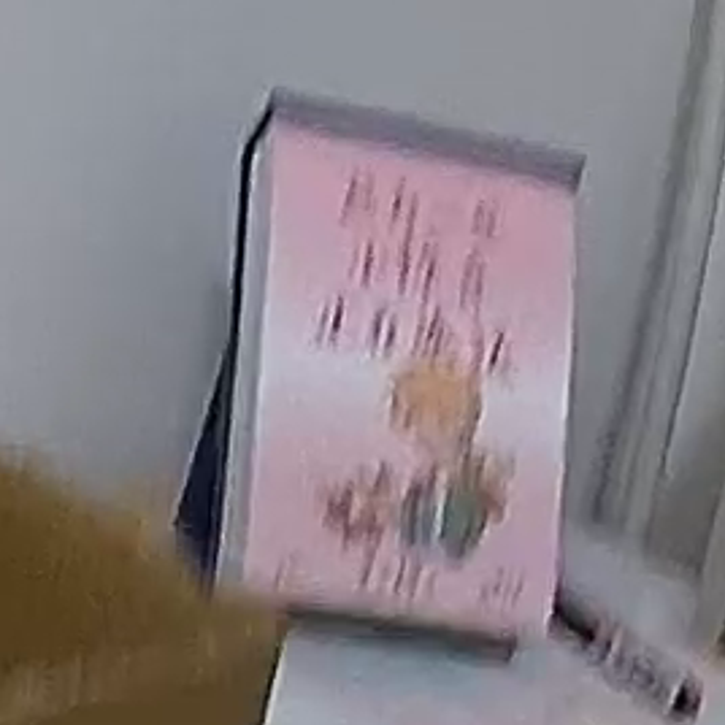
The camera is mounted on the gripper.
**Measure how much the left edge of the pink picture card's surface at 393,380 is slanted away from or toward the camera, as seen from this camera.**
Toward by 17 degrees.

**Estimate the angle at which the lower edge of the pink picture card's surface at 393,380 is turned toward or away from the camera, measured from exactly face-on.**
Toward by 10 degrees.

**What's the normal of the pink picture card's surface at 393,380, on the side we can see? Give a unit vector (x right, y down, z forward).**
(0.28, -0.17, -0.95)

